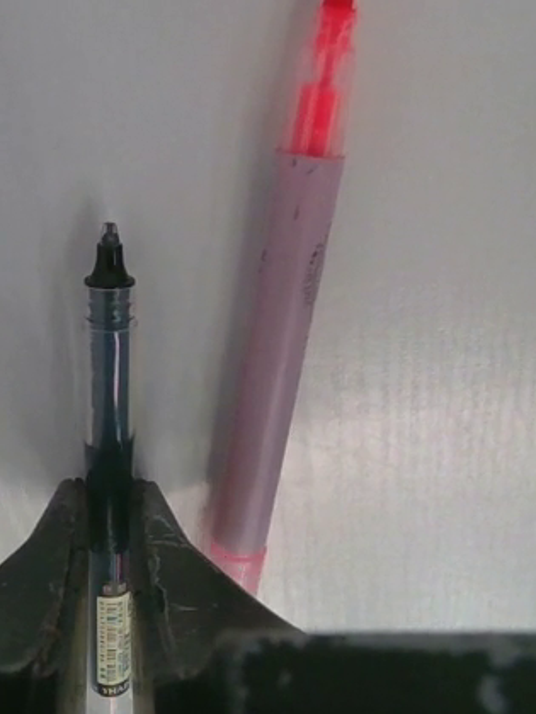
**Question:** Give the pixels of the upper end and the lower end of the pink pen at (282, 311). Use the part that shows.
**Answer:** (343, 0) and (226, 586)

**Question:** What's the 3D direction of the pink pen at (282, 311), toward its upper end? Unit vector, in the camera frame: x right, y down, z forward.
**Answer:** x=0.17, y=-0.92, z=-0.35

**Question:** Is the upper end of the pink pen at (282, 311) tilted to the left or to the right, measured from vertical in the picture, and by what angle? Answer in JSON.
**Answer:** {"direction": "right", "degrees": 11}

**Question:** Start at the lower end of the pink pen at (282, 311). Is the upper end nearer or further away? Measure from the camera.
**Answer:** Nearer.

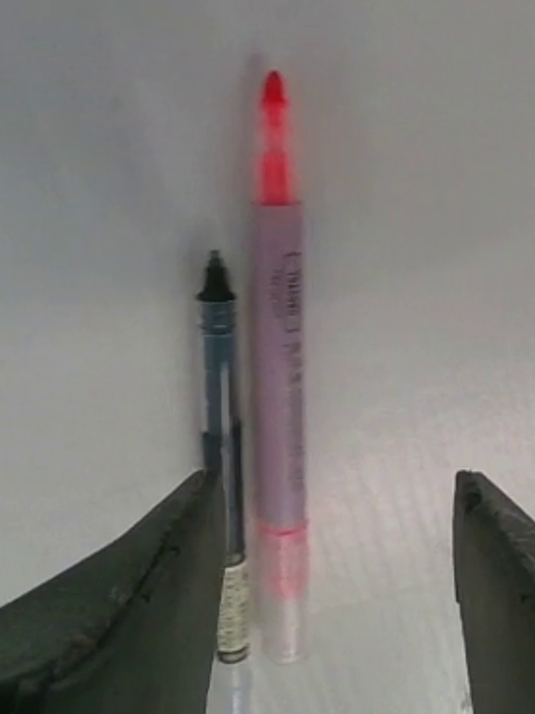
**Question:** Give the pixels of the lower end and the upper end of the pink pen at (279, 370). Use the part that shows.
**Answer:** (285, 662) and (273, 72)

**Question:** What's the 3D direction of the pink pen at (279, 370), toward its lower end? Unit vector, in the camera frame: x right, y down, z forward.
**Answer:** x=0.02, y=0.94, z=0.33

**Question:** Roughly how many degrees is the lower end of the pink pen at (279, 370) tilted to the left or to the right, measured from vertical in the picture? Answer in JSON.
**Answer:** {"direction": "right", "degrees": 1}

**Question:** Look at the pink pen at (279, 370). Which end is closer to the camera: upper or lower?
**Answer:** Upper.

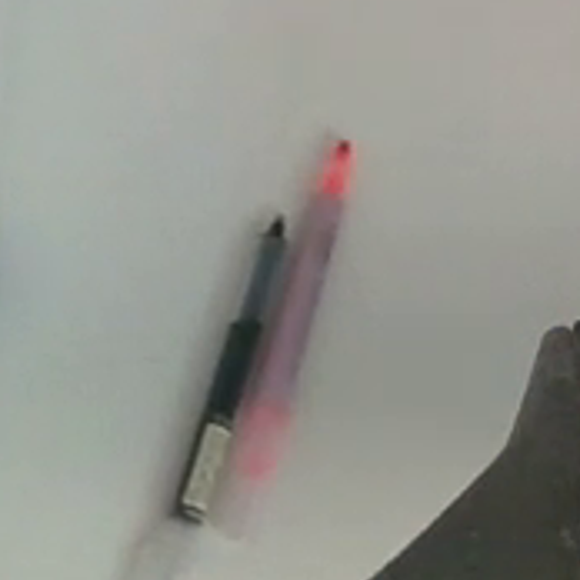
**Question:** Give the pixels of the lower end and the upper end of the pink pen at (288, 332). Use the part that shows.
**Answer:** (231, 533) and (343, 140)

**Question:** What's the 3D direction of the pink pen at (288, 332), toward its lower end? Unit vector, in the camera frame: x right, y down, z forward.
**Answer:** x=-0.24, y=0.88, z=-0.42

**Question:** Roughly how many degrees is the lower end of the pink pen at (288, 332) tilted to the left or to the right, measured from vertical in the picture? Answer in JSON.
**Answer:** {"direction": "left", "degrees": 16}

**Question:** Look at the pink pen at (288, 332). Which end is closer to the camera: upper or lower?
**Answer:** Lower.

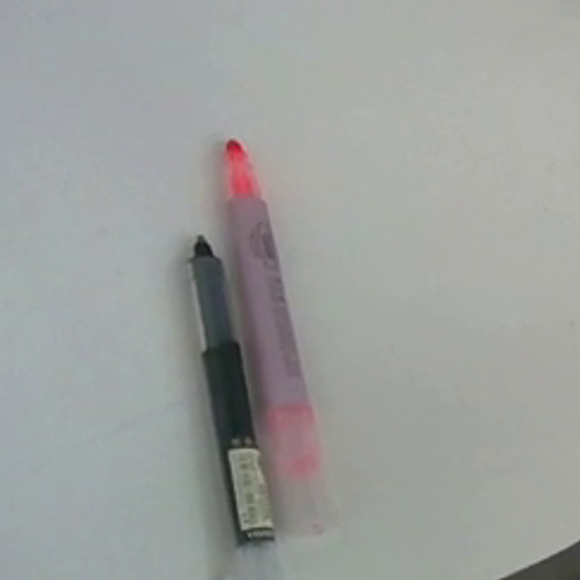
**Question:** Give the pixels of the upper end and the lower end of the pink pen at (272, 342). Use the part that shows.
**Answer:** (233, 141) and (309, 535)

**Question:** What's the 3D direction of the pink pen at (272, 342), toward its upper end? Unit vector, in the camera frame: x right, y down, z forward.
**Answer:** x=-0.13, y=-0.89, z=0.45

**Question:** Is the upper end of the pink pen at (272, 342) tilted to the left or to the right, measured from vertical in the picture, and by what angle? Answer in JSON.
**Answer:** {"direction": "left", "degrees": 11}

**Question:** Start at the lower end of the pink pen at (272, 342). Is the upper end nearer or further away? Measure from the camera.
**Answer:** Further away.

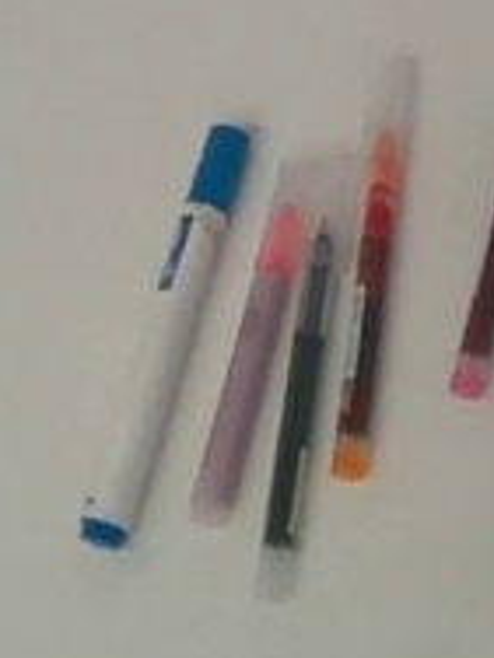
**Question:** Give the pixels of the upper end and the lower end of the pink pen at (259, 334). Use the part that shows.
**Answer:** (311, 152) and (205, 525)

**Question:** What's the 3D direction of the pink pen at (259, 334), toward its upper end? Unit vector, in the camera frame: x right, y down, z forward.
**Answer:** x=0.27, y=-0.91, z=0.33

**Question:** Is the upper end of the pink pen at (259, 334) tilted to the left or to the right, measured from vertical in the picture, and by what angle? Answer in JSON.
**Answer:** {"direction": "right", "degrees": 16}

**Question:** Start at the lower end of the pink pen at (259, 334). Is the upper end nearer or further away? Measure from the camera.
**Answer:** Further away.

